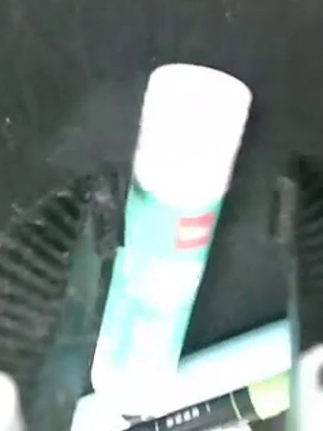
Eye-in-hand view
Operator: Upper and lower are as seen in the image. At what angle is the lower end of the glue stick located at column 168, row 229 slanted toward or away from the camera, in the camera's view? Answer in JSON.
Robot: {"direction": "away", "degrees": 37}
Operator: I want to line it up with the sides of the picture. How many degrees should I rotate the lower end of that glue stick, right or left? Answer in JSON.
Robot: {"turn": "right", "degrees": 14}
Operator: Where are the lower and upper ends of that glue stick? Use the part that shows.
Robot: column 123, row 412 and column 208, row 67
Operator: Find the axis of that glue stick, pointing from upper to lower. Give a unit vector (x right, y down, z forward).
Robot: (-0.20, 0.82, 0.54)
